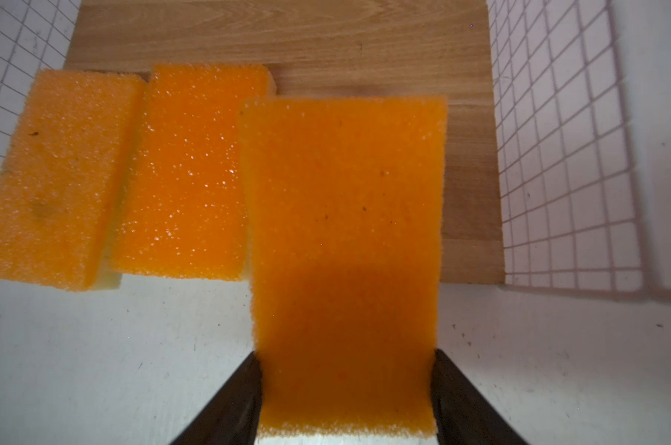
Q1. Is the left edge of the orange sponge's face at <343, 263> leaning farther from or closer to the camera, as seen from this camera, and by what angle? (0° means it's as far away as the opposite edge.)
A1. Farther by 1 deg

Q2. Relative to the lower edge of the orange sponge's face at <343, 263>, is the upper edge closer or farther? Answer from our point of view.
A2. Closer

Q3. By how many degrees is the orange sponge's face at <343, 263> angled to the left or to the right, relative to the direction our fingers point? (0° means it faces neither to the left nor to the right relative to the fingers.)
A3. Left by 2 deg

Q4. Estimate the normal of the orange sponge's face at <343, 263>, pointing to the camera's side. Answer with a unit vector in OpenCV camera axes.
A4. [-0.05, 0.11, -0.99]

